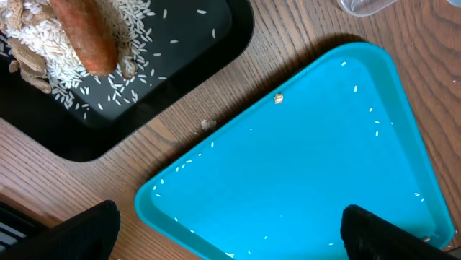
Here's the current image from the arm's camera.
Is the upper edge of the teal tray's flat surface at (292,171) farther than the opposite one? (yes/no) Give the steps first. Normal (right, down, forward): x=0.10, y=0.50, z=-0.86
Result: no
